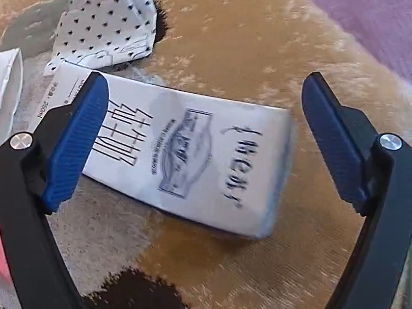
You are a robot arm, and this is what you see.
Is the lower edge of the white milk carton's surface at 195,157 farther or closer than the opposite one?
closer
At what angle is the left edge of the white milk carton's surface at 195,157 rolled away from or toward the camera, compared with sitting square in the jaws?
away from the camera by 16 deg
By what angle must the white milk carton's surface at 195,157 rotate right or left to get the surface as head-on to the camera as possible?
turn it right by 19 deg
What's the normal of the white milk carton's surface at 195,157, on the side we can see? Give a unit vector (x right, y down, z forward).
[-0.29, -0.19, -0.94]
